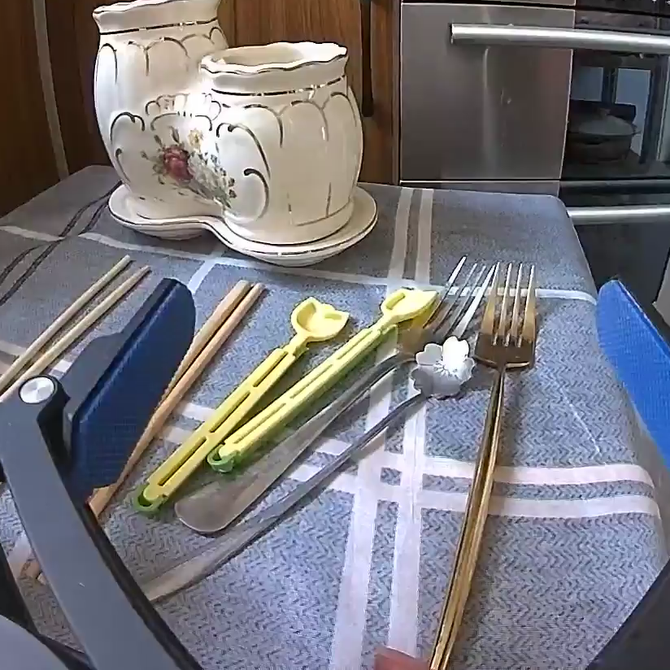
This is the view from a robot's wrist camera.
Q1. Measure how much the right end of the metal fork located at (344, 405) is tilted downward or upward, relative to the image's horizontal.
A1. up by 40 deg

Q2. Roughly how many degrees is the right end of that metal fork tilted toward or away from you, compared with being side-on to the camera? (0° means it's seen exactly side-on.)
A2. away by 33 deg

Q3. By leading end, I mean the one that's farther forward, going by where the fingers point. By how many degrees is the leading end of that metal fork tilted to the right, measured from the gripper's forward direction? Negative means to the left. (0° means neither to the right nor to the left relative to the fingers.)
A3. 37

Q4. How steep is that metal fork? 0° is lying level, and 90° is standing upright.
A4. 0 deg

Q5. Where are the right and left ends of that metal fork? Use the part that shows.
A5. (494, 267) and (185, 526)

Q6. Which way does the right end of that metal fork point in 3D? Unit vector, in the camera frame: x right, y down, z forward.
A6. x=0.68, y=-0.51, z=0.53

